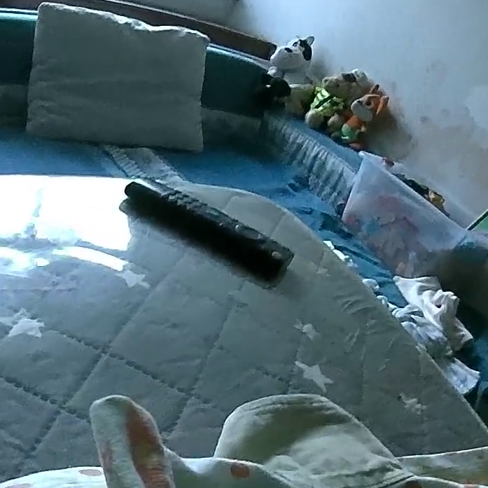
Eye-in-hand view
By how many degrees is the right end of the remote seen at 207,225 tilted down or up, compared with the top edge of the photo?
29 degrees down
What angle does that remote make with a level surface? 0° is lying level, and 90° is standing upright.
1 degree
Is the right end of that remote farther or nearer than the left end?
nearer
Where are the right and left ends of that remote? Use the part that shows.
285,270 and 127,184
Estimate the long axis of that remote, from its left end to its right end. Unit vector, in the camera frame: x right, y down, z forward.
x=0.84, y=0.49, z=-0.21
